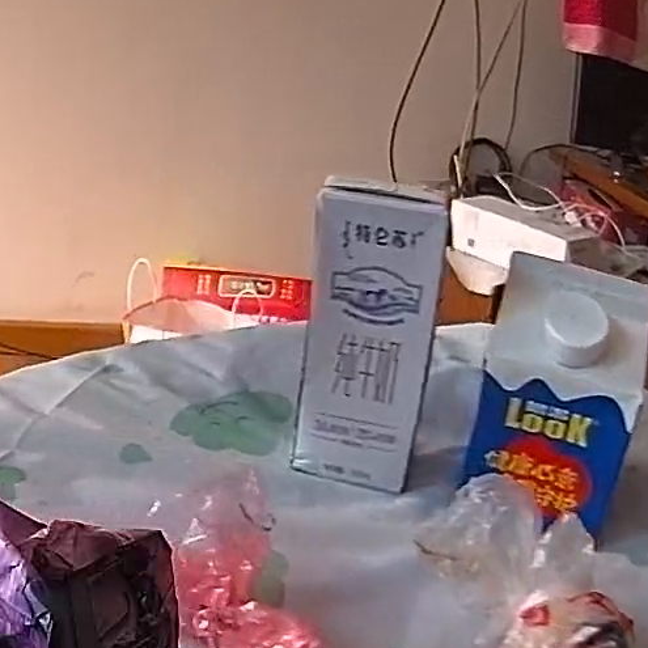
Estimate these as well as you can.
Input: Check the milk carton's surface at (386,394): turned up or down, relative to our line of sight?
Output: Down.
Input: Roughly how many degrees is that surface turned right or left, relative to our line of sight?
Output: 5° left.
